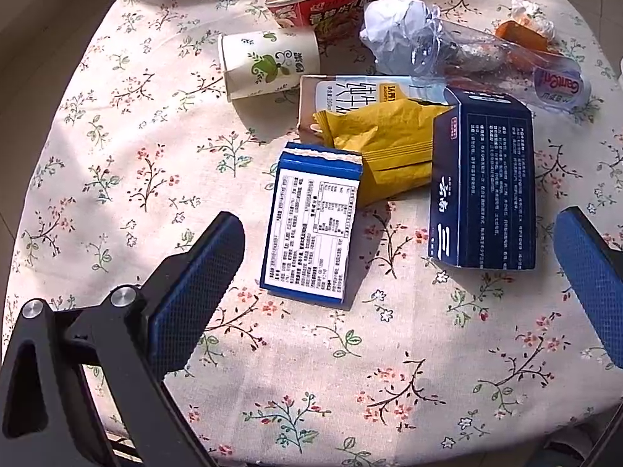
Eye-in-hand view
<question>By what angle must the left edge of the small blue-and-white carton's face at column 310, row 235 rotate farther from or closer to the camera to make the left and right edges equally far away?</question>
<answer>turn it 11 degrees closer to the camera</answer>
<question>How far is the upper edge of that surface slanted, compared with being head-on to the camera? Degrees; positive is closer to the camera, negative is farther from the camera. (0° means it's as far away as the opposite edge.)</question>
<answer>3</answer>
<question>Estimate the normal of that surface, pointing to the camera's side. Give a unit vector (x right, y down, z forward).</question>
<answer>(-0.18, 0.05, -0.98)</answer>
